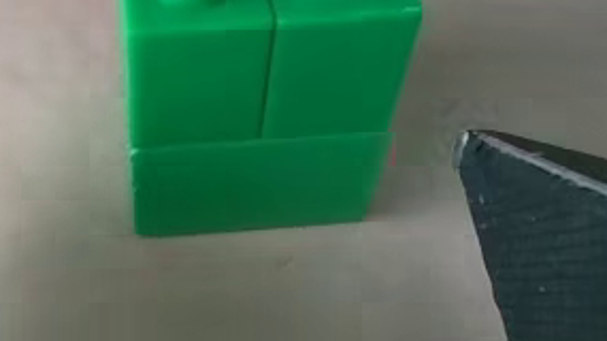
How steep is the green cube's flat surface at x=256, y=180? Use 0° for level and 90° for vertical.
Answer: 87°
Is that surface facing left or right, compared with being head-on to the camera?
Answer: Right
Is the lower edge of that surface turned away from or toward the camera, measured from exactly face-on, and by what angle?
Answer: 50° away from the camera
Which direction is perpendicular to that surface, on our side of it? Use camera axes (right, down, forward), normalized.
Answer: [0.18, 0.75, -0.64]
